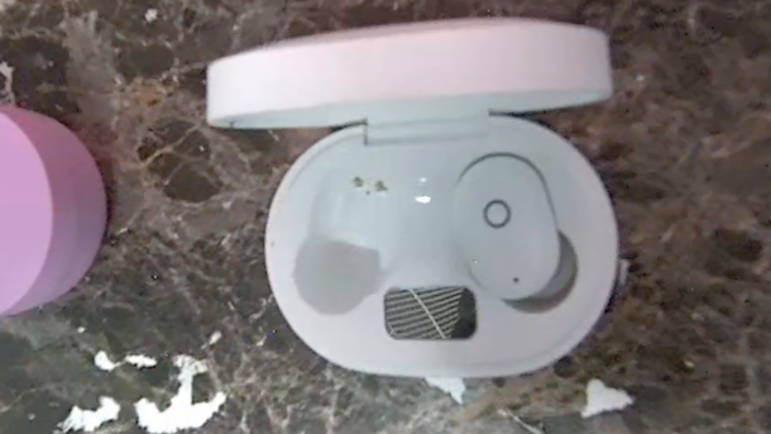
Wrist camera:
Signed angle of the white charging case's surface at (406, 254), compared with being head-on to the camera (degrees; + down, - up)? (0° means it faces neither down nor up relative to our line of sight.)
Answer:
4
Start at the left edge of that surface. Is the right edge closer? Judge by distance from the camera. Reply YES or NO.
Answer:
YES
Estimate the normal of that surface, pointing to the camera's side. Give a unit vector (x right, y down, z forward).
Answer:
[-0.25, 0.02, -0.97]
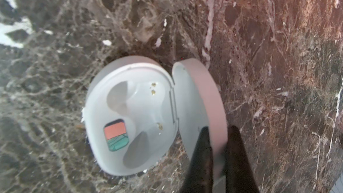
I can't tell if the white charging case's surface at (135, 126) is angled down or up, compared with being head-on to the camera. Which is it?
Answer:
down
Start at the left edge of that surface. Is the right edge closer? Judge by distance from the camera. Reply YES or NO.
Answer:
NO
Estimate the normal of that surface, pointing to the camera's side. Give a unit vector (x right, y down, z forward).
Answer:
[0.39, 0.49, -0.78]
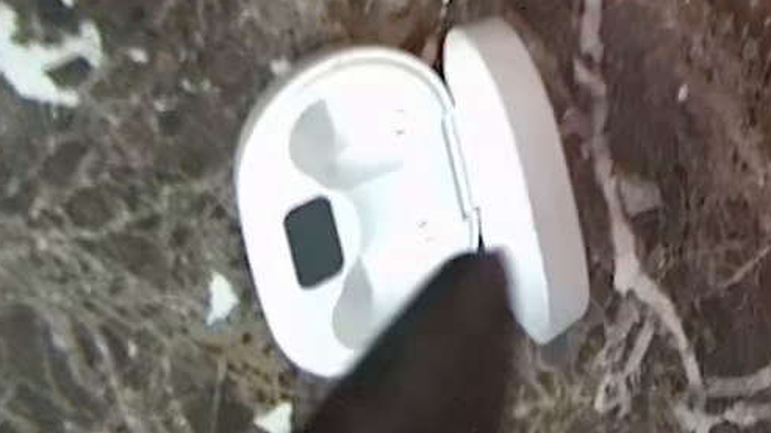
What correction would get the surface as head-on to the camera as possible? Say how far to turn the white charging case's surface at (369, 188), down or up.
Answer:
turn it 17° up
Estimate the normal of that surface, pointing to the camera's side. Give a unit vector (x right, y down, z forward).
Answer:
[0.33, 0.30, -0.90]
